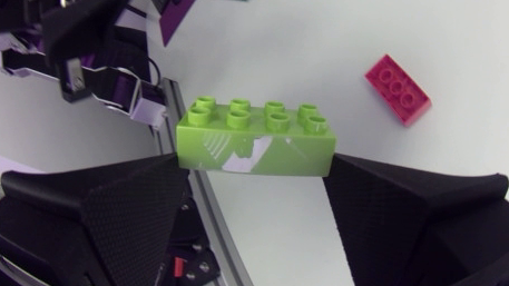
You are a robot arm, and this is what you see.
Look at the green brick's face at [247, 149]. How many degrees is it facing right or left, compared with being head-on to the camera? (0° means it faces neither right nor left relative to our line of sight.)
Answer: 2 degrees left
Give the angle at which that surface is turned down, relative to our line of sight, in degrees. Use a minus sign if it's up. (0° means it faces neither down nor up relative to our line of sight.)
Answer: 24
